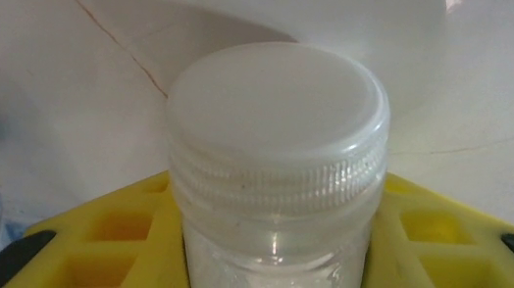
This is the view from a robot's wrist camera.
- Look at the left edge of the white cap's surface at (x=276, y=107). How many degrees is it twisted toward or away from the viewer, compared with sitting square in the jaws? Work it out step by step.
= Normal (right, down, forward): (-0.03, -0.67, -0.74)
Line between the fingertips: (1.00, 0.01, -0.04)
Result: 0°
